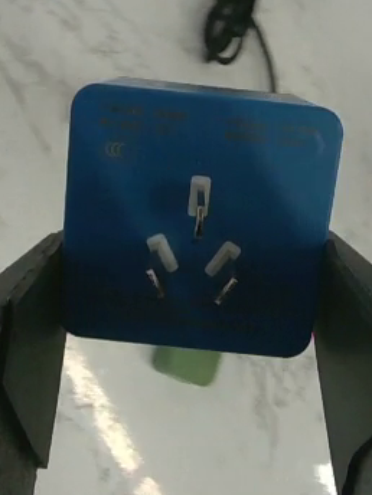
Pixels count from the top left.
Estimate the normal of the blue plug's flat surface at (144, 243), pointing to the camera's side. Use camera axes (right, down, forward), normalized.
[0.00, 0.28, -0.96]

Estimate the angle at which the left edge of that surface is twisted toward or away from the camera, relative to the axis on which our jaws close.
Toward by 1 degree.

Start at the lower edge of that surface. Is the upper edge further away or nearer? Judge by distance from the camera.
Nearer.

